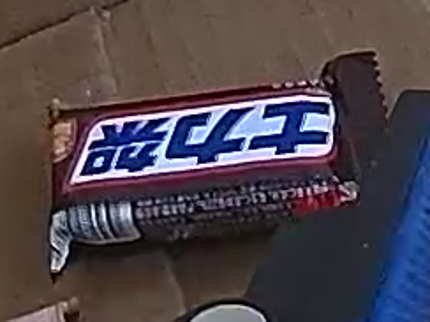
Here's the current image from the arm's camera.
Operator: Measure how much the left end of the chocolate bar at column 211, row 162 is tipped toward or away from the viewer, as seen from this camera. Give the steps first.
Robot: Ends: left column 29, row 191; right column 394, row 128
Axis, right to left (right, down, forward): (-0.98, 0.19, 0.07)
Result: away from the viewer by 4 degrees
